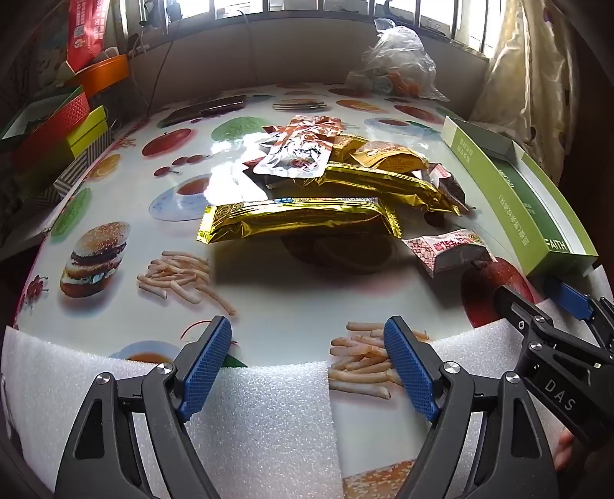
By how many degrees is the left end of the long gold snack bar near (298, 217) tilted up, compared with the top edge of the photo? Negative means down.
-2
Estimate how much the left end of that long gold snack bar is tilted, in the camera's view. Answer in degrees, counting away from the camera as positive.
-2
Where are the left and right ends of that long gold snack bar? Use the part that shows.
(196, 223) and (400, 215)
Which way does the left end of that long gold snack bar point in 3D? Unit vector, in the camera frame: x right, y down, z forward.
[-1.00, 0.04, -0.06]
